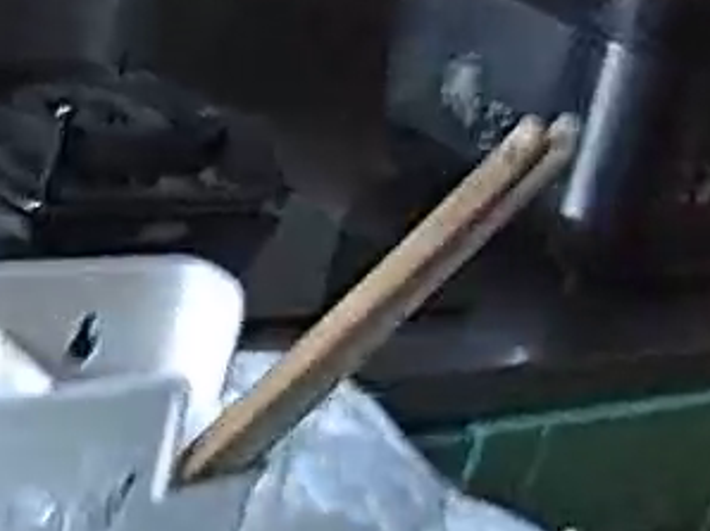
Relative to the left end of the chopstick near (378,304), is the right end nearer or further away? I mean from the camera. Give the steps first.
Ends: right (570,114); left (180,490)
Axis, left to right (right, down, forward): x=0.65, y=-0.64, z=-0.41
Result: Nearer
